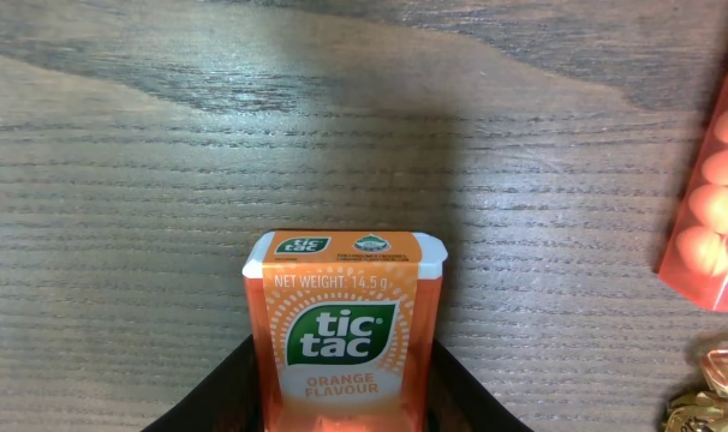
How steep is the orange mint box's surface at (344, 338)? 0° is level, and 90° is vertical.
4°
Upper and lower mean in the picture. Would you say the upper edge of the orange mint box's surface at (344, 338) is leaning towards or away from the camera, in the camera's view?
towards
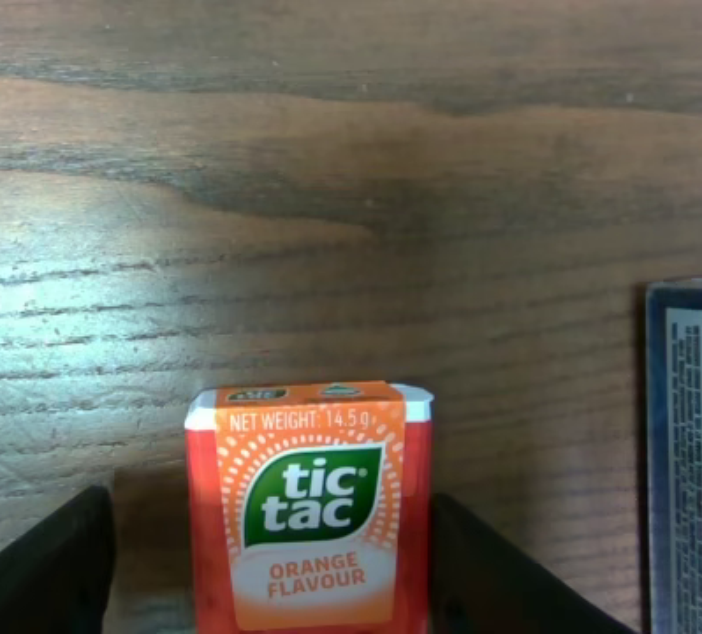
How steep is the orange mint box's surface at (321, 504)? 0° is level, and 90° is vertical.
2°
